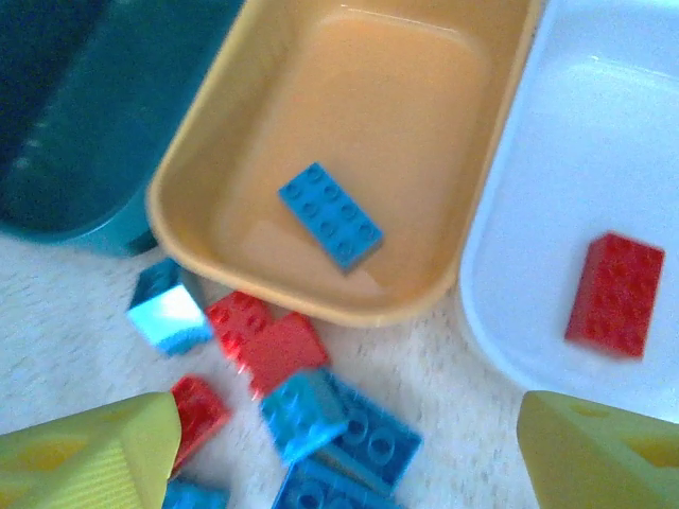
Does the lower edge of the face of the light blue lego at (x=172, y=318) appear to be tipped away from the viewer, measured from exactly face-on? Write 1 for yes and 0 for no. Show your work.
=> Normal (right, down, forward): [0.26, 0.41, -0.87]
Result: 1
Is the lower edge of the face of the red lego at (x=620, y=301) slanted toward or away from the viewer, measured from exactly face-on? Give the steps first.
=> Normal (right, down, forward): [-0.12, -0.28, -0.95]
Result: Toward the viewer.
